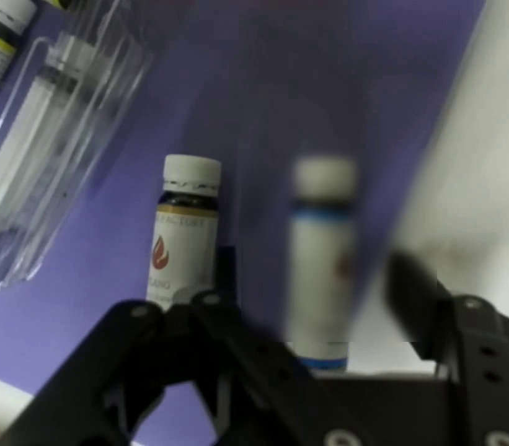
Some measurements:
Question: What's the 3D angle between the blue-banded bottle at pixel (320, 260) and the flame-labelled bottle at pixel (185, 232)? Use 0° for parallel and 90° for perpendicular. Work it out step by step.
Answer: Ends: upper (325, 155); lower (315, 368)
Axis, lower to upper (right, down, forward): (0.05, -1.00, 0.01)
Other ends: upper (194, 155); lower (176, 310)
Other axis, lower to upper: (0.10, -0.99, 0.12)
Result: 7 deg

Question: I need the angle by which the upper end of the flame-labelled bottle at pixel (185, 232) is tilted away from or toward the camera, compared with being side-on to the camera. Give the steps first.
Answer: Ends: upper (194, 155); lower (176, 310)
Axis, lower to upper (right, down, forward): (0.10, -0.99, 0.12)
Result: away from the camera by 5 deg

